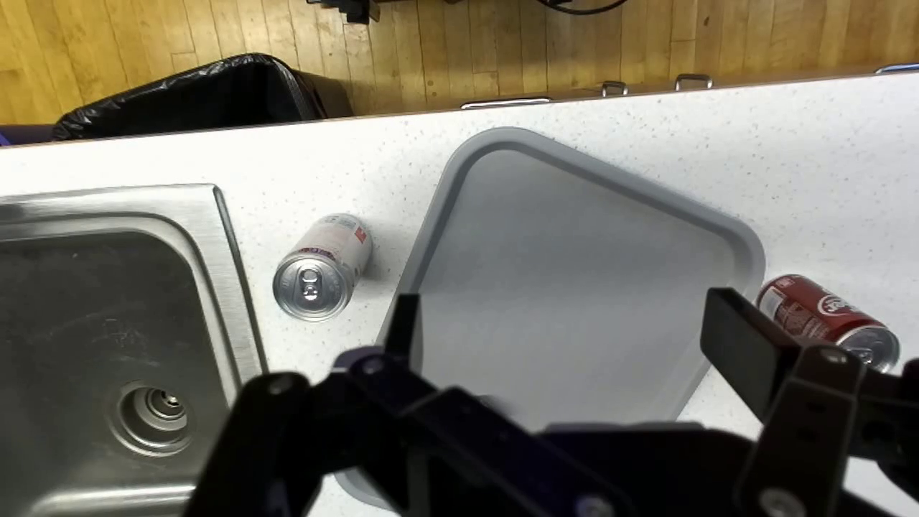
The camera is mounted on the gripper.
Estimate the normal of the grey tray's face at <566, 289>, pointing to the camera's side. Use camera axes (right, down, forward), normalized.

(0.00, 0.34, -0.94)

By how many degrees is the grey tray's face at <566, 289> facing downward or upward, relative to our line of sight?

23° downward

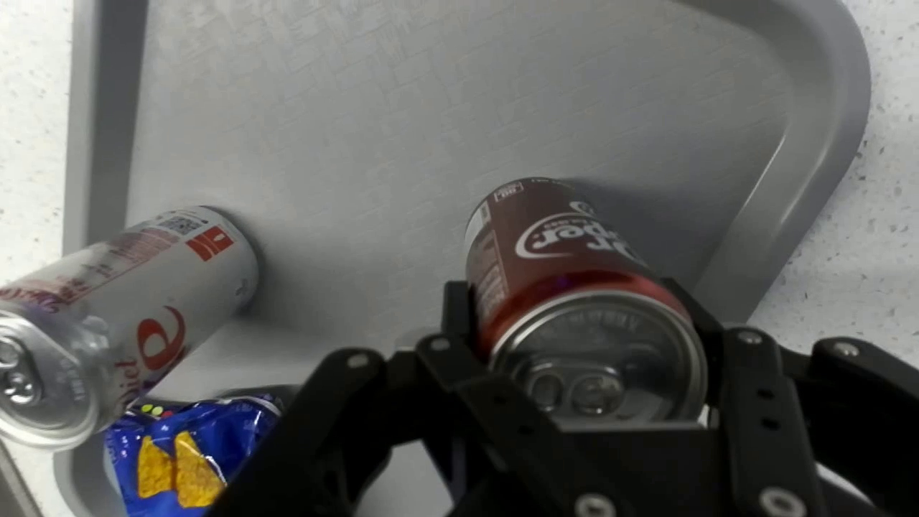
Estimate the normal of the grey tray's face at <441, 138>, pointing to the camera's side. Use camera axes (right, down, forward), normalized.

(-0.13, 0.37, -0.92)

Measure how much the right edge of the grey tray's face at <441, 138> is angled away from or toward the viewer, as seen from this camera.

10° toward the viewer

